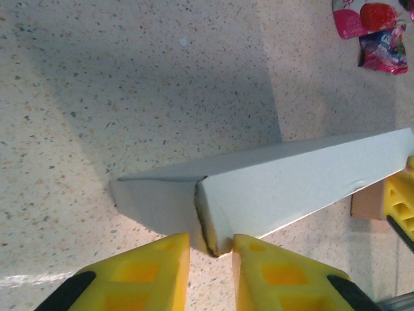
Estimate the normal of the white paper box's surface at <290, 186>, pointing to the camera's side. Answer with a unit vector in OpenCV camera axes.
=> [0.51, -0.12, -0.85]
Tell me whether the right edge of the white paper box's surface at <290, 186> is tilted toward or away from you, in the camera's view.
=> Away.
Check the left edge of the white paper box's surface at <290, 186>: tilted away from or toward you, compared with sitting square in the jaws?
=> Toward.
